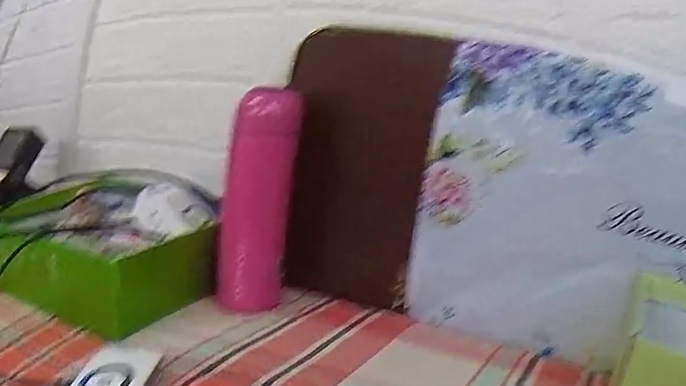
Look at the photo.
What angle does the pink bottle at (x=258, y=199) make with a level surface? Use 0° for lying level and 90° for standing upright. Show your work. Ends: lower (x=248, y=313); upper (x=277, y=86)
Axis, upper to lower (right, down, forward): [-0.12, 0.99, 0.11]
Up: [0.10, -0.97, -0.20]
Result: 84 deg.
